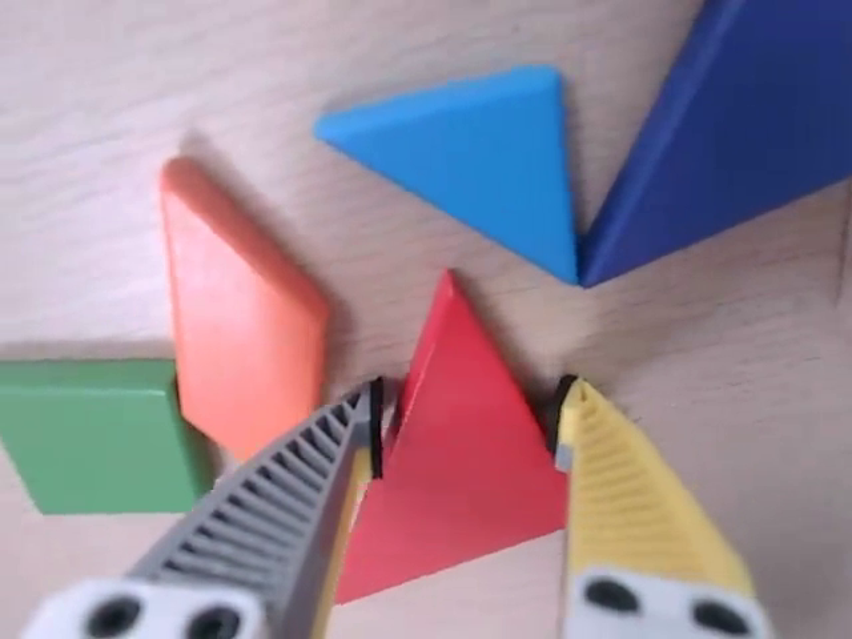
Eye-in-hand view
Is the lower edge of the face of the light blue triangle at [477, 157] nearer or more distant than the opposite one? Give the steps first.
Normal (right, down, forward): [0.05, 0.60, -0.80]
Result: More distant.
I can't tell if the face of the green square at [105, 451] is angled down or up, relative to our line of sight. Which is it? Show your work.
Normal (right, down, forward): [0.06, 0.58, -0.81]
Result: Down.
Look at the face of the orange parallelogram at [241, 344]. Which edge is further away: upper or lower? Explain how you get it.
Normal (right, down, forward): [0.04, 0.59, -0.81]
Result: Lower.
